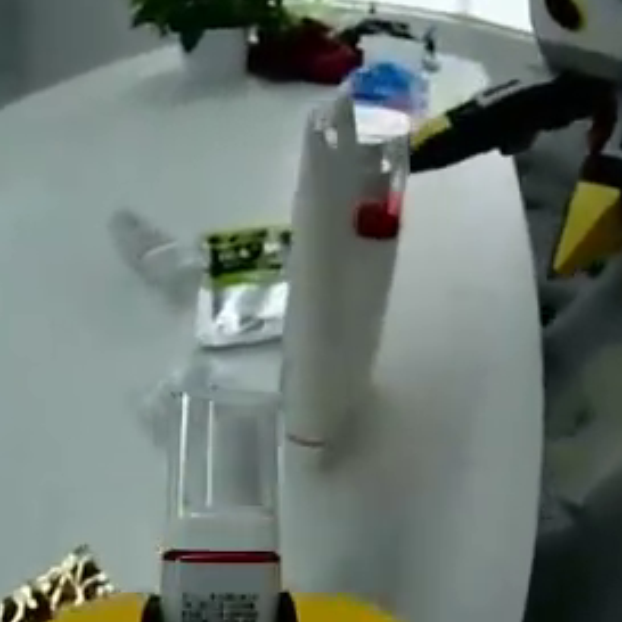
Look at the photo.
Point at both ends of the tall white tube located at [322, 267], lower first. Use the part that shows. [304, 446] and [328, 88]
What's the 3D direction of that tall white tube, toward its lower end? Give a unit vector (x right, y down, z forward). [-0.06, 0.77, 0.64]
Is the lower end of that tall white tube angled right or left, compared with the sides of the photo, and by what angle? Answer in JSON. {"direction": "left", "degrees": 4}
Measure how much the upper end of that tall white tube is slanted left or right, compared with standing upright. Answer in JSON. {"direction": "none", "degrees": 0}
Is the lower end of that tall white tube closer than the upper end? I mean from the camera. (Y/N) N
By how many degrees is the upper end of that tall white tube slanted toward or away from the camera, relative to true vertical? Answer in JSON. {"direction": "none", "degrees": 0}
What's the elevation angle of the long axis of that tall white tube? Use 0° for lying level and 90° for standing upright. 90°
